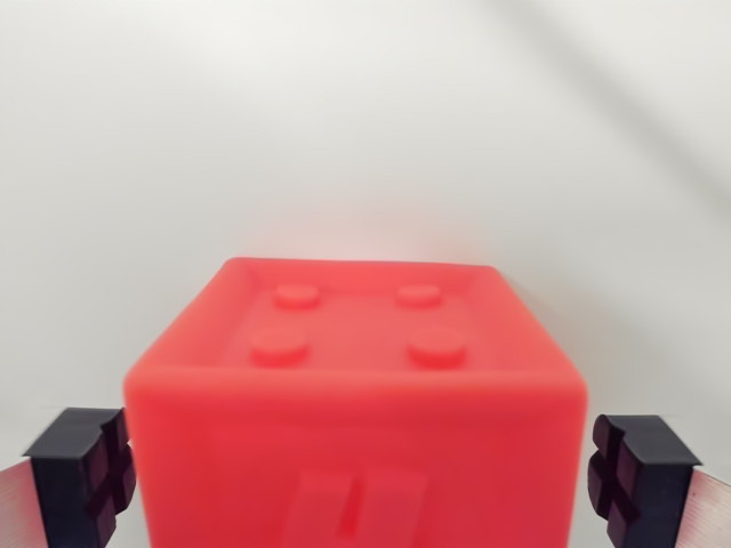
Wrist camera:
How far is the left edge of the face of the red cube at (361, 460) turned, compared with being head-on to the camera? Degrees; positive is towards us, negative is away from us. 1
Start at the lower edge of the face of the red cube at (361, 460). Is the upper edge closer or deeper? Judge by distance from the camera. Closer.
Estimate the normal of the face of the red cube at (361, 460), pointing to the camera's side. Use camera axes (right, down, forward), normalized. (0.02, 0.31, -0.95)
